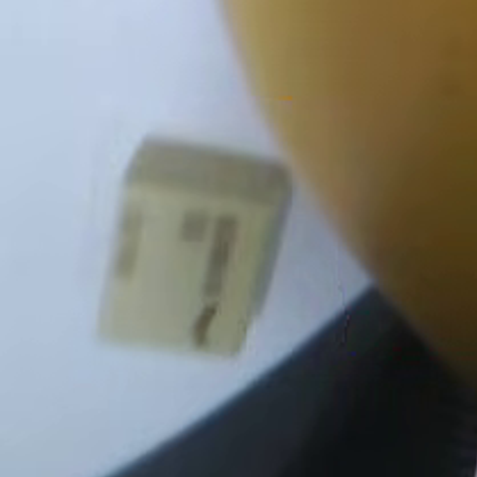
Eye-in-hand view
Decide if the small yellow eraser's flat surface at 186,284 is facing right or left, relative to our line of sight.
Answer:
Left
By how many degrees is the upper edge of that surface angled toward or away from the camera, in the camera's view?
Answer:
44° toward
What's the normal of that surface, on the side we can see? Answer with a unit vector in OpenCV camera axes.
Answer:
(-0.21, 0.65, -0.73)
